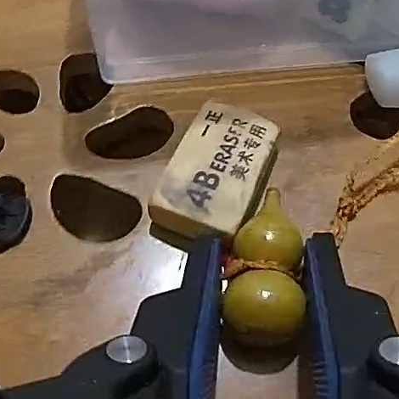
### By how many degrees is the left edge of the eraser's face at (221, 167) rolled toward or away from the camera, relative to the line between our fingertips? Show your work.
Normal (right, down, forward): x=0.01, y=-0.51, z=-0.86
Line between the fingertips: x=0.99, y=0.01, z=-0.11
Result: 6° toward

